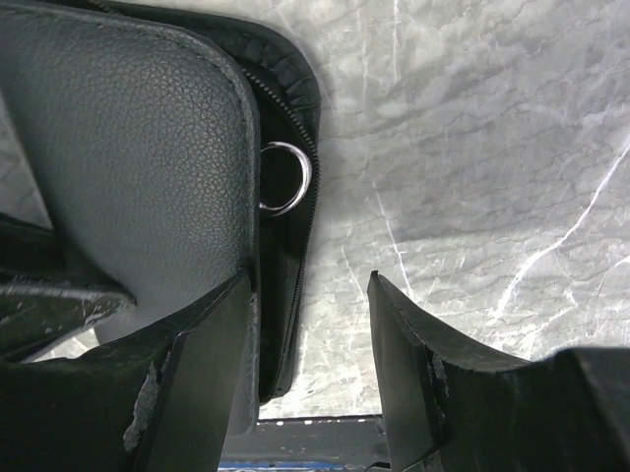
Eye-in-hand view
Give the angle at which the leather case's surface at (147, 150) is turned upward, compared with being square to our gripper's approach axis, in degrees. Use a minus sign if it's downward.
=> 19
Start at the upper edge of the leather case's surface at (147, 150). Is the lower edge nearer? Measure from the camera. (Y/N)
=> N
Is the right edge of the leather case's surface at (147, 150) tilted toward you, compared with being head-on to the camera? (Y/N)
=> Y
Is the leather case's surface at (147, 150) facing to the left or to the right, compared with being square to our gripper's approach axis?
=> to the left
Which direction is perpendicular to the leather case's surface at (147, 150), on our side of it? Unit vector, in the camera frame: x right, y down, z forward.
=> [-0.17, 0.52, -0.84]
